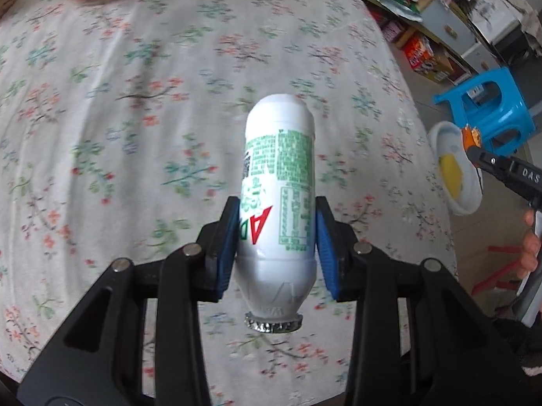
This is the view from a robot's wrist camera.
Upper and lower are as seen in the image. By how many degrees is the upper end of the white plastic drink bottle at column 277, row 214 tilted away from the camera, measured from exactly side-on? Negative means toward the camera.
10
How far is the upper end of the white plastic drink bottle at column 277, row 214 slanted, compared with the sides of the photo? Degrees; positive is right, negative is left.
2
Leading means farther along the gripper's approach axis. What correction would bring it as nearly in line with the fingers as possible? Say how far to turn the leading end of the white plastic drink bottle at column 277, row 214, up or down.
turn it down by 50°
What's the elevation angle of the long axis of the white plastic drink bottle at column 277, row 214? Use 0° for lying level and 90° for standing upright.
1°
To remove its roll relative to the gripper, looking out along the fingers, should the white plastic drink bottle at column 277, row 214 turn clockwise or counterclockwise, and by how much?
turn it counterclockwise by 3°
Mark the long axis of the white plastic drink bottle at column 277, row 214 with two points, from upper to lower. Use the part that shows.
column 282, row 94 and column 272, row 332
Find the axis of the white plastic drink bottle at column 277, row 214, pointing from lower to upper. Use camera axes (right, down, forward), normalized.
x=0.05, y=-0.98, z=0.18
